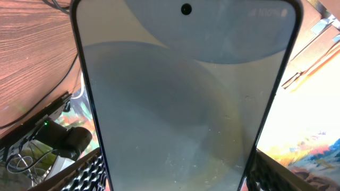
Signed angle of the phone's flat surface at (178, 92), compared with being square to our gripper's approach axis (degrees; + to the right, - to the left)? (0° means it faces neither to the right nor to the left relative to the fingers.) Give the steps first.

Normal (right, down, forward): x=-0.05, y=0.43, z=-0.90
Fingers: x=0.01, y=-0.44, z=0.90
Result: -2

